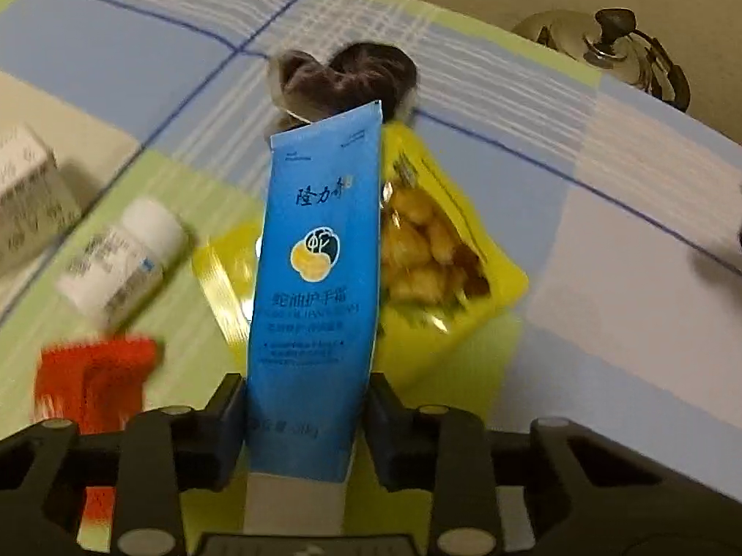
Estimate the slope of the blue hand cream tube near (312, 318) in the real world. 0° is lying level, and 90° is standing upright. 14 deg
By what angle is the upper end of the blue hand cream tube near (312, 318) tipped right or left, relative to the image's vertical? right by 5 deg
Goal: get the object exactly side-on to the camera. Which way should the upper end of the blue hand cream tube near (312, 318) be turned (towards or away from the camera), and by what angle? turn it towards the camera by 10 deg
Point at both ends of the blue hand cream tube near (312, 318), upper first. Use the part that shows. (330, 97) and (292, 537)
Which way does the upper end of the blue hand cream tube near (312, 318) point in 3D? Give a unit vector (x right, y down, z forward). x=0.06, y=-0.97, z=0.22
